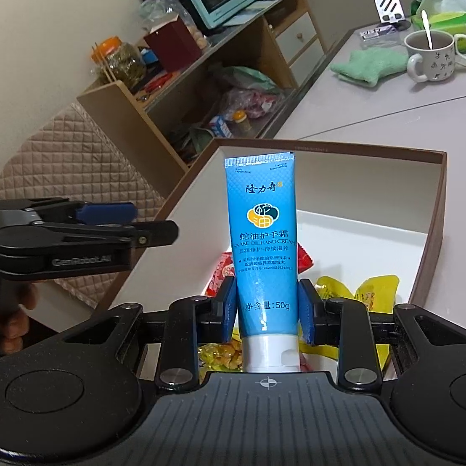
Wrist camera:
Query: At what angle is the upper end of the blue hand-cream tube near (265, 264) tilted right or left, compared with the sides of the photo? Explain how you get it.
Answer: Ends: upper (258, 154); lower (273, 373)
Result: 4° left
